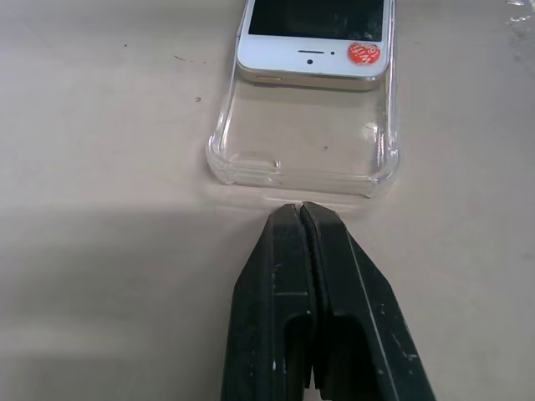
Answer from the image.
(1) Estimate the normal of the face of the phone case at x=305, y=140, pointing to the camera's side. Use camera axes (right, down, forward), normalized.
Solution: x=-0.05, y=-0.34, z=-0.94
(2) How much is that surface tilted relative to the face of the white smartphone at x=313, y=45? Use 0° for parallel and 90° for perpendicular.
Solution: 5°
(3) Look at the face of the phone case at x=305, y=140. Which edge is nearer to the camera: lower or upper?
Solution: lower
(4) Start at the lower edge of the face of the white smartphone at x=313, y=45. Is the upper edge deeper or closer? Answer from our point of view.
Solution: deeper
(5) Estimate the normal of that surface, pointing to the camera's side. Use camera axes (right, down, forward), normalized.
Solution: x=-0.05, y=-0.42, z=-0.90
